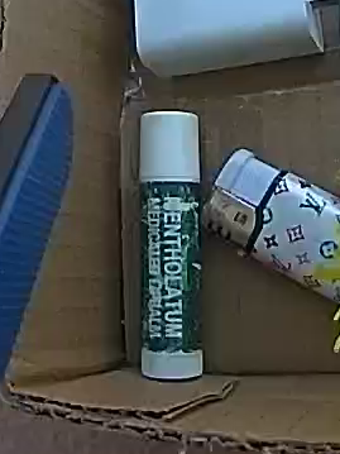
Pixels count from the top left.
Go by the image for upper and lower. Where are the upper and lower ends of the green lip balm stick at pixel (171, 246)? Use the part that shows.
(173, 110) and (170, 381)
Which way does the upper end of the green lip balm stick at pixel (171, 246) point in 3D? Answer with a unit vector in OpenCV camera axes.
[0.02, -1.00, 0.02]
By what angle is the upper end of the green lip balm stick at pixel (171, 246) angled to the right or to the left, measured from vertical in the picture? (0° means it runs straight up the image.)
Right by 1 degree
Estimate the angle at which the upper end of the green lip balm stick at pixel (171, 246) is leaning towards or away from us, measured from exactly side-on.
0 degrees
